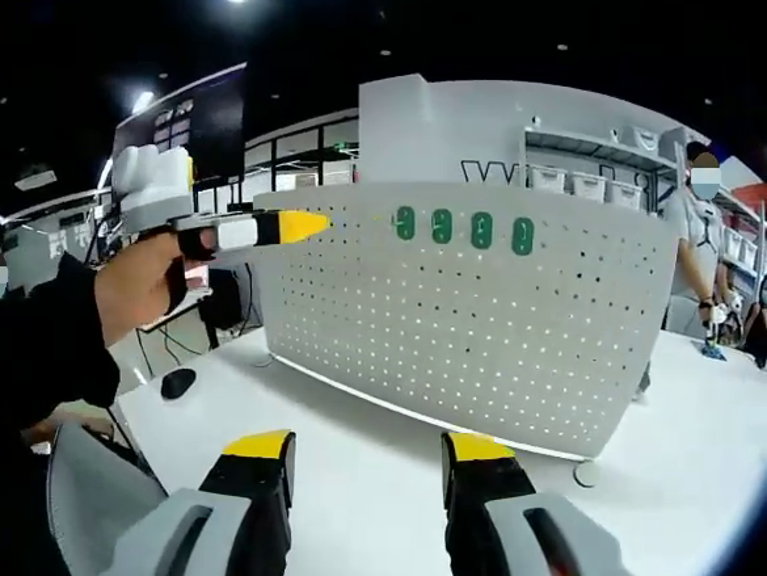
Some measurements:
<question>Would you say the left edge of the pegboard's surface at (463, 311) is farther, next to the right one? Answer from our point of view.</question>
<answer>yes</answer>
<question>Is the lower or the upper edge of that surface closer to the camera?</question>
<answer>upper</answer>
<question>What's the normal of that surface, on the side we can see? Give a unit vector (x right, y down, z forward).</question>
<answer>(-0.49, 0.25, -0.84)</answer>
